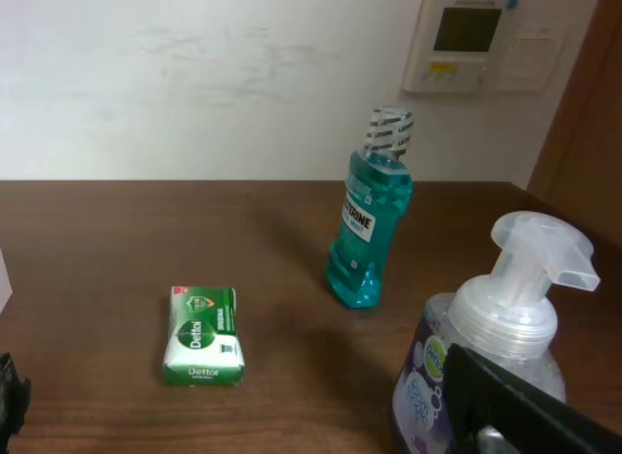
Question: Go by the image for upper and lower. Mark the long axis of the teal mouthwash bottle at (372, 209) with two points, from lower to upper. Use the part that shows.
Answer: (350, 307) and (395, 107)

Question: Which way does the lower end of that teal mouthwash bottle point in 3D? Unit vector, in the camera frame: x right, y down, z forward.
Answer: [-0.14, 0.89, 0.42]

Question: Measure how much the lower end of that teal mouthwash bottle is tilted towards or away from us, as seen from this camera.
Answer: Away by 23°.

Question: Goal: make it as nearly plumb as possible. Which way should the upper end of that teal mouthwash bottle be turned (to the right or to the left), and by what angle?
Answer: Turn it right by 1°.

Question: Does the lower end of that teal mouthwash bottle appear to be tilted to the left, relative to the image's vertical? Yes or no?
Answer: Yes.

